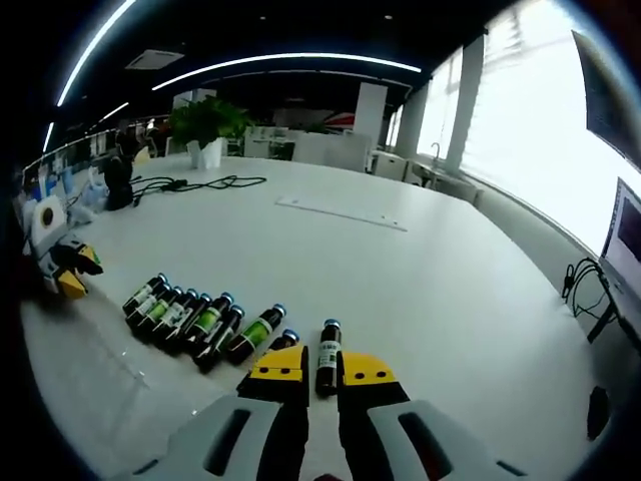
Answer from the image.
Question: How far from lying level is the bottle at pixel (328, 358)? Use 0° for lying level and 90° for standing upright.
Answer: 2 degrees

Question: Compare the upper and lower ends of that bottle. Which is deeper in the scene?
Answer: the upper end

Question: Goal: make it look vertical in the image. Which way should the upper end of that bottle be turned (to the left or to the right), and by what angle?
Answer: turn it 6 degrees to the left

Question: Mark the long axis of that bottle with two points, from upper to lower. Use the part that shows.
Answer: (332, 319) and (324, 396)

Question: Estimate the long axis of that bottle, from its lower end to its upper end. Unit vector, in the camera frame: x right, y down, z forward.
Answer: [0.12, -0.50, 0.86]

